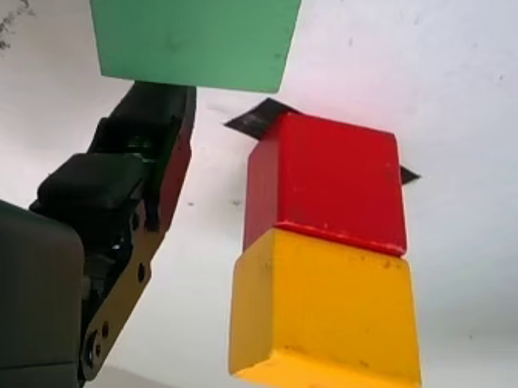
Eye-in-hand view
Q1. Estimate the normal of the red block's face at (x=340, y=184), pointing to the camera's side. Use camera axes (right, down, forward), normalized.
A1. x=0.32, y=-0.39, z=-0.87

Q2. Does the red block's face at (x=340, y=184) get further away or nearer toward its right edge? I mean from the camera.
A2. Further away.

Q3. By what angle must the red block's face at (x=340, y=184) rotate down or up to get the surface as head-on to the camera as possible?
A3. Turn it 26° down.

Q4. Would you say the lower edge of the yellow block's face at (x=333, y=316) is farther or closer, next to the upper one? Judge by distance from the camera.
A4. Closer.

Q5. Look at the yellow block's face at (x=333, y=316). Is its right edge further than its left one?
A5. Yes.

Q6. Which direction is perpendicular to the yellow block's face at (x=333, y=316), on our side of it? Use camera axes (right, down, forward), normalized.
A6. x=0.33, y=-0.38, z=-0.86

